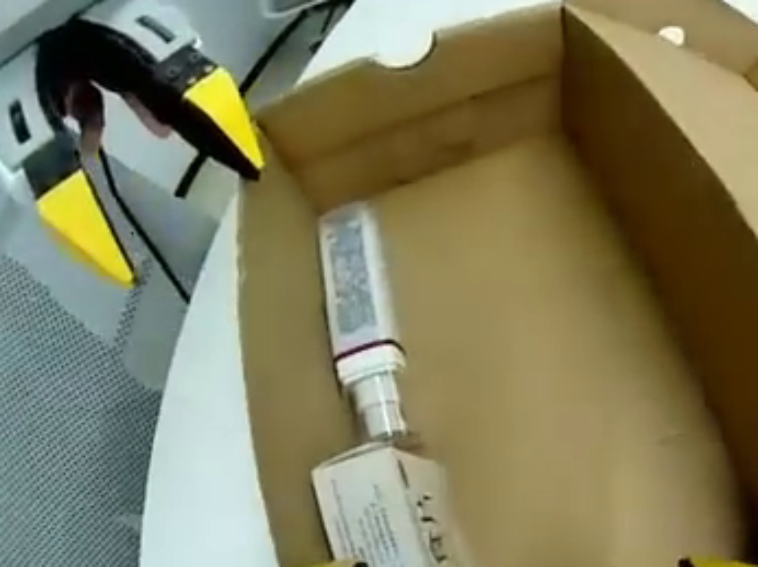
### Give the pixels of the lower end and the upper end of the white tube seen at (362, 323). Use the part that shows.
(384, 441) and (347, 204)

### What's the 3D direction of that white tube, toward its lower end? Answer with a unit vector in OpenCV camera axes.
[0.15, 0.86, -0.49]

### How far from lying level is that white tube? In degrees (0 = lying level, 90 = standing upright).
4 deg.

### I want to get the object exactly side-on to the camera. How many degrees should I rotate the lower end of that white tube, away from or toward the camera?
Turn it away from the camera by 27 deg.

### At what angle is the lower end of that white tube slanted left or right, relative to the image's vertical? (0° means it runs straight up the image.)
Right by 9 deg.

